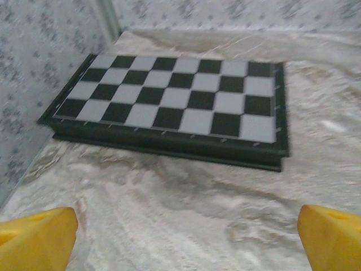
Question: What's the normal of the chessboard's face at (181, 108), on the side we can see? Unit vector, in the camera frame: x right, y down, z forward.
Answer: [-0.11, -0.59, -0.80]

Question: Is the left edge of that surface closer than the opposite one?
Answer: no

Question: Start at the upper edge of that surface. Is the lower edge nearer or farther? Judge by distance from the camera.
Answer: nearer

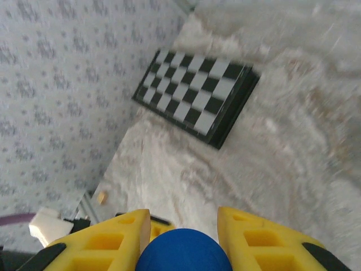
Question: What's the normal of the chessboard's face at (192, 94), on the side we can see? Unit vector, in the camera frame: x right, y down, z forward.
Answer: [-0.65, -0.32, -0.69]

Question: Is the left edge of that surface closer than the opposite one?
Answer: no

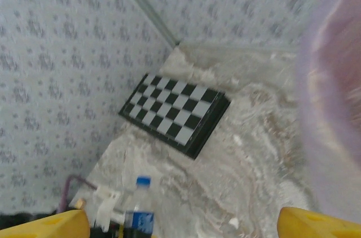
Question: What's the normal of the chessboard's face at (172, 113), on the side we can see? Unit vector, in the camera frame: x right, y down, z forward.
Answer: [-0.54, -0.49, -0.68]

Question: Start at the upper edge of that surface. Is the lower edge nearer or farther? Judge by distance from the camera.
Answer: nearer

